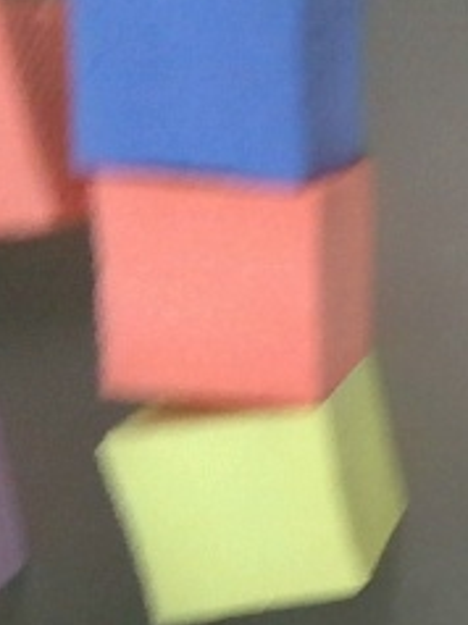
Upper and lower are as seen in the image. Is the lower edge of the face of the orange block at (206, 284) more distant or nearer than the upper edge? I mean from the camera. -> More distant
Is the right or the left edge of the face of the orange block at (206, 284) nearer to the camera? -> Right
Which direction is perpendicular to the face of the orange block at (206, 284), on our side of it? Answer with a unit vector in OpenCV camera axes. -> x=-0.32, y=0.24, z=-0.91
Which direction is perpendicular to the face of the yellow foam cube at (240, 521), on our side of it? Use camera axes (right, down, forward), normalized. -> x=-0.32, y=0.26, z=-0.91
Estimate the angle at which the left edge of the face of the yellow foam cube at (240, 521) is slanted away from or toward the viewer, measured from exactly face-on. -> 19 deg away
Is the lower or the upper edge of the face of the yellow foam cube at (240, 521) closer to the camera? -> Upper
